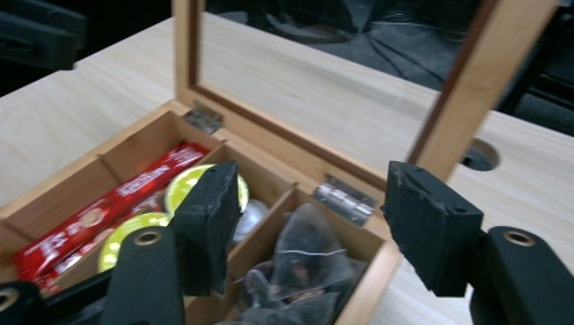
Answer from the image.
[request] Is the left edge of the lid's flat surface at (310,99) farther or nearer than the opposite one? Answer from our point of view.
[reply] Farther.
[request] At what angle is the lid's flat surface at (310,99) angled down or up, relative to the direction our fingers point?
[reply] 1 degree down.
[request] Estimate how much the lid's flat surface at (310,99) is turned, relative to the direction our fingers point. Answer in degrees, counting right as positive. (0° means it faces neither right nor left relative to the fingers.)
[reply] -33
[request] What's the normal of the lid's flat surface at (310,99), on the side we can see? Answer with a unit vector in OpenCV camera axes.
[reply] x=-0.54, y=0.27, z=-0.80
